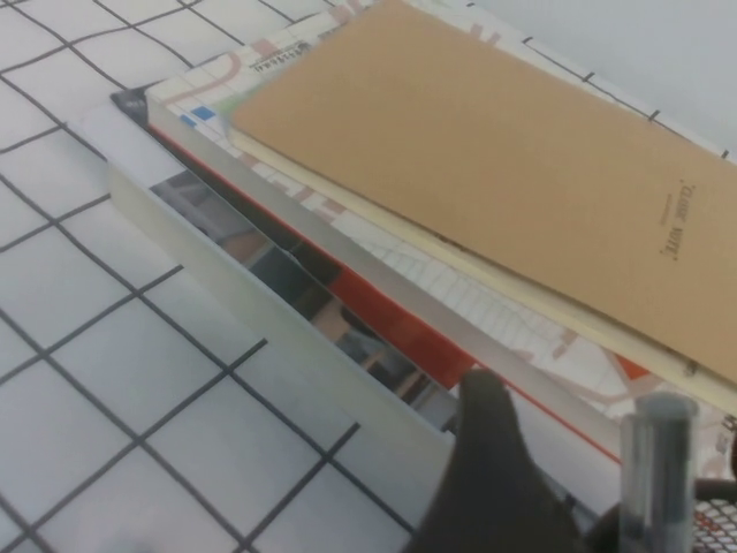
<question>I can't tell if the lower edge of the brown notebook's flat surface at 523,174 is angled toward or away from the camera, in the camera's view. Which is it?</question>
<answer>toward</answer>
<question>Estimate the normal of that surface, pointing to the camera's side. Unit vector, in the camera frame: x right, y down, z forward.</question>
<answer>x=0.22, y=-0.67, z=-0.71</answer>
